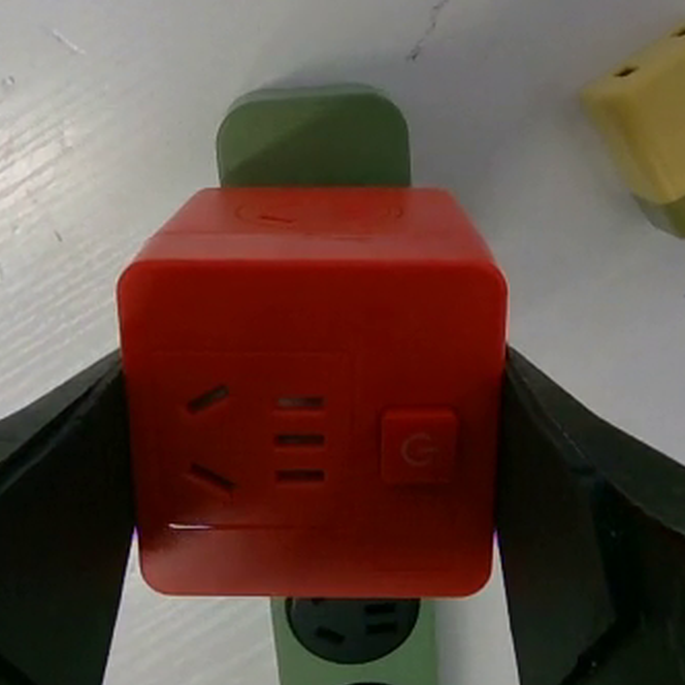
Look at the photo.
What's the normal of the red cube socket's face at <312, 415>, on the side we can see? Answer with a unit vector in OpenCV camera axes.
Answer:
x=0.00, y=0.34, z=-0.94
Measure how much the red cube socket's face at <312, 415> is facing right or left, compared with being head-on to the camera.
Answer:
left by 2 deg
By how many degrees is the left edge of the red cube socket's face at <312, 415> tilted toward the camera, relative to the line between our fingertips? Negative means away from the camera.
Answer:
1
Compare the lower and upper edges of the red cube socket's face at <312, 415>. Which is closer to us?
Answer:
upper
